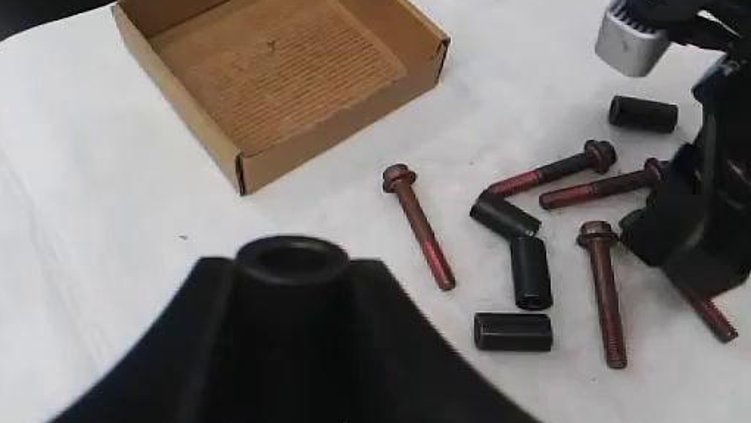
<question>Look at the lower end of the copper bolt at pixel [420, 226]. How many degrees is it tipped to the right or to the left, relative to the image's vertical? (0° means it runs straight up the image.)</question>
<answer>25 degrees right</answer>
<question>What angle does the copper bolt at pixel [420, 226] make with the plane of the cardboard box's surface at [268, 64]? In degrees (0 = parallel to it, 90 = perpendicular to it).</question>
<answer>5 degrees</answer>
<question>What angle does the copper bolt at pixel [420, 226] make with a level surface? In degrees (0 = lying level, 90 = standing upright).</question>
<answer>5 degrees</answer>
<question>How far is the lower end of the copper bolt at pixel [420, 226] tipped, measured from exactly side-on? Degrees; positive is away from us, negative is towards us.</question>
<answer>-20</answer>
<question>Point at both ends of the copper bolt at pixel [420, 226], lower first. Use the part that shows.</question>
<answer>[450, 289] and [391, 165]</answer>
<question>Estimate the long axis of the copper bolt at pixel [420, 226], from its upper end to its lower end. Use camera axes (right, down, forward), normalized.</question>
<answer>x=0.36, y=0.85, z=-0.38</answer>
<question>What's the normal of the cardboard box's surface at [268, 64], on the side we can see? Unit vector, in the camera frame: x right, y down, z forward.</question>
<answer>x=0.07, y=-0.51, z=-0.85</answer>
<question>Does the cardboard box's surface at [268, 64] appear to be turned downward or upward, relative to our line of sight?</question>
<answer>up</answer>
